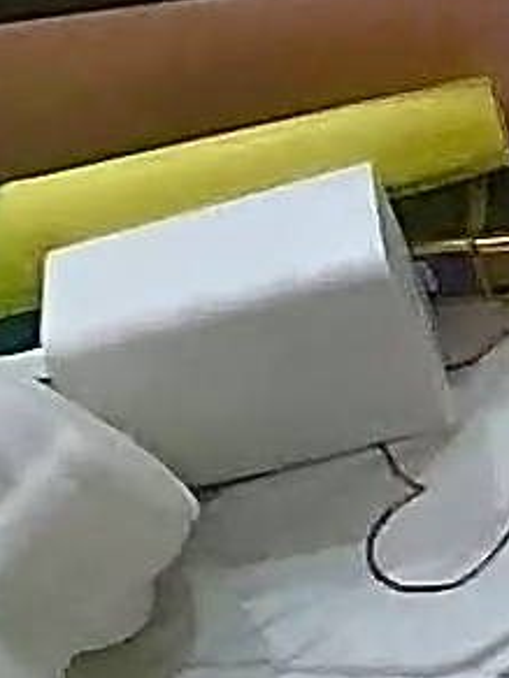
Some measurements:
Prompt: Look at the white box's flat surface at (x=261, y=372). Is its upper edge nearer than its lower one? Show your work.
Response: Normal (right, down, forward): x=0.00, y=0.72, z=-0.70
Result: Yes.

